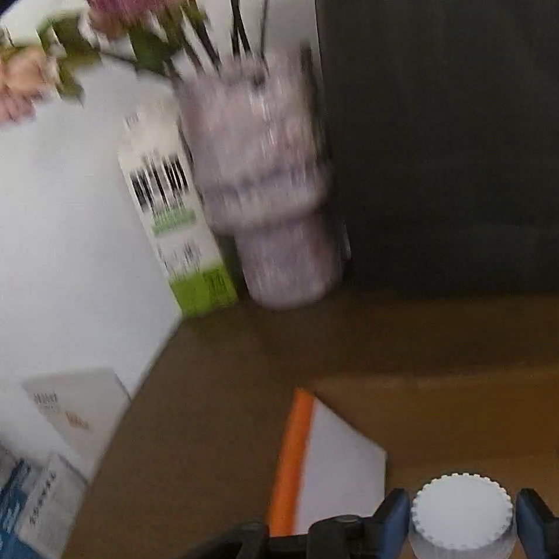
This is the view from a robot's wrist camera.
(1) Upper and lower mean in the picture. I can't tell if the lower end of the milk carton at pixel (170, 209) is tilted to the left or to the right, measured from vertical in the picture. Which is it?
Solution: to the right
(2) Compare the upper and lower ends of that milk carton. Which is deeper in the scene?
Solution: the lower end
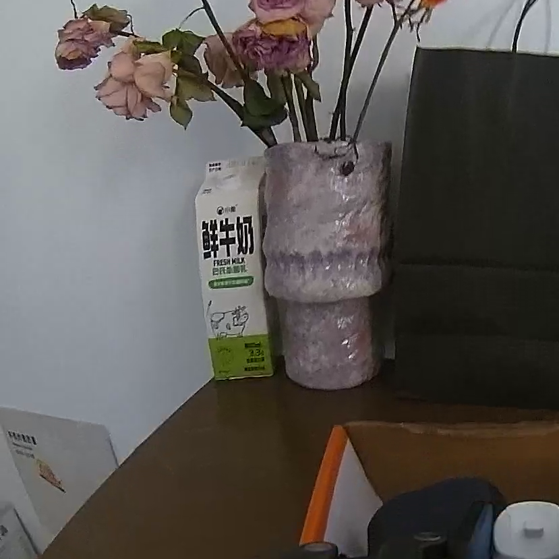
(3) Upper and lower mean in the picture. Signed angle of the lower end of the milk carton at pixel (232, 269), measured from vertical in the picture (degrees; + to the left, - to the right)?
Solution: -4
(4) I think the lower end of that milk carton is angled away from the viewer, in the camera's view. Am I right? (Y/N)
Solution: Y
